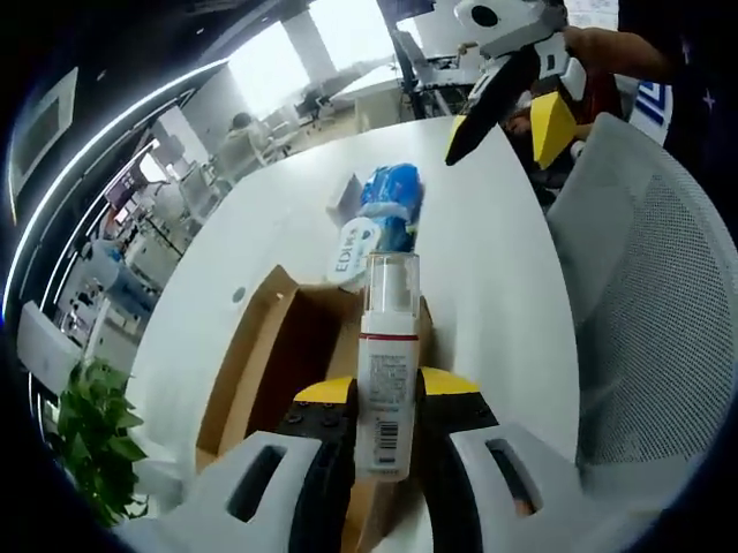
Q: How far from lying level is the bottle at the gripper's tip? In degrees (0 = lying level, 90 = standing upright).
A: 19 deg
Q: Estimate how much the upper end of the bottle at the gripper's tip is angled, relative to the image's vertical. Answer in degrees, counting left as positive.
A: -3
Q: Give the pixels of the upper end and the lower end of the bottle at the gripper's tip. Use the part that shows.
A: 394,253 and 381,480
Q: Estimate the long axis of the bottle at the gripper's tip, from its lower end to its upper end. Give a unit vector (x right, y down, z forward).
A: x=0.07, y=-0.96, z=0.27
